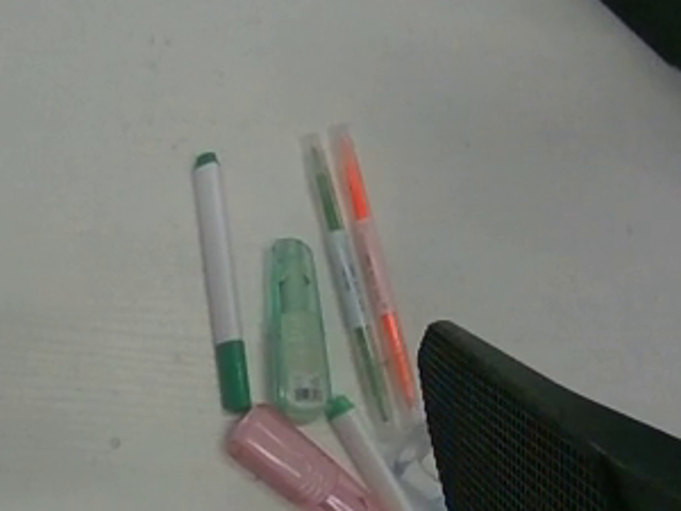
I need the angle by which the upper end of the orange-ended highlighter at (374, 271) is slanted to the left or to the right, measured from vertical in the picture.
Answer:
14° left.
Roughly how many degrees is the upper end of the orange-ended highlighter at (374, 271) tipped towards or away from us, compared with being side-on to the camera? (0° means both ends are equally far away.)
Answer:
13° away.
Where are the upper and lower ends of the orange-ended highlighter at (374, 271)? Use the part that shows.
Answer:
(337, 125) and (412, 422)
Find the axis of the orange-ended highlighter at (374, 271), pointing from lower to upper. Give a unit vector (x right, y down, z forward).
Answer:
(-0.22, -0.95, 0.24)
